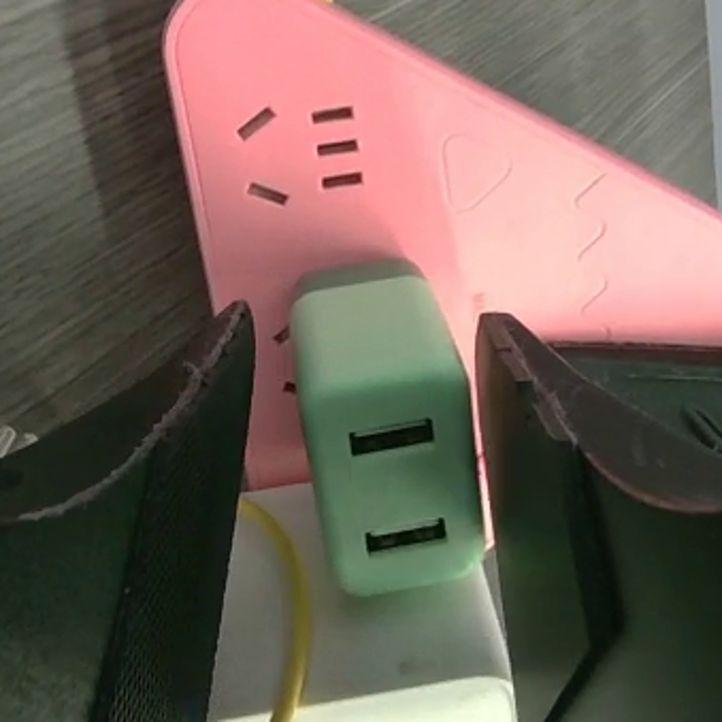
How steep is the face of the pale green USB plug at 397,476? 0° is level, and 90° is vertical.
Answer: 42°
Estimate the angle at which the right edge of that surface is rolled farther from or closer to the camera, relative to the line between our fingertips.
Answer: farther from the camera by 5°
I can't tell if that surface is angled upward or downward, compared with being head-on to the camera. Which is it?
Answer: downward
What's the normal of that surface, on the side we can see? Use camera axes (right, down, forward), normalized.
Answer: (0.07, 0.29, -0.95)
